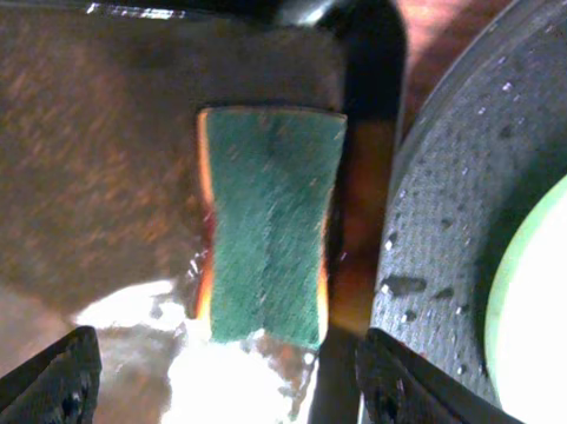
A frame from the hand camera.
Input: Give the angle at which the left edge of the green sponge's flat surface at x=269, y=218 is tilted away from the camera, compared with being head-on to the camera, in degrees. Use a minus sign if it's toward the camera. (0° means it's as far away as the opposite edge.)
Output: -5
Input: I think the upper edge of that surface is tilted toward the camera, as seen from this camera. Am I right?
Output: Yes
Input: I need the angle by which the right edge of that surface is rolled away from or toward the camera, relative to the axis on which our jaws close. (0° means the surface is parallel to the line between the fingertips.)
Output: Toward the camera by 1°
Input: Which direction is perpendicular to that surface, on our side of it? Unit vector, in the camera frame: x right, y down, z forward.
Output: [0.12, 0.17, -0.98]
